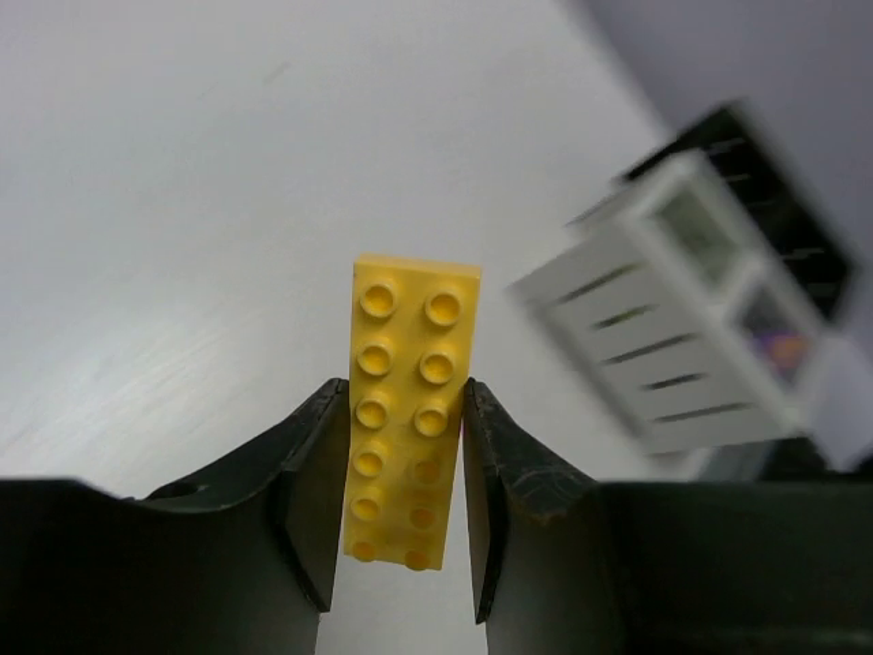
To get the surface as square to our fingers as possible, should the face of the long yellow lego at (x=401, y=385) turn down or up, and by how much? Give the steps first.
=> Normal (right, down, forward): x=-0.05, y=0.33, z=-0.94
Fingers: x=0.00, y=-0.77, z=0.64
Result: turn it 31° down
